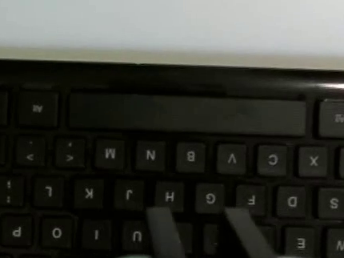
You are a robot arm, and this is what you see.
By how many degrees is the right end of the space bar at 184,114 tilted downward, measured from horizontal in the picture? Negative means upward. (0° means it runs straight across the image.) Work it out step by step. Ends: right 307,120; left 68,109
Result: 3
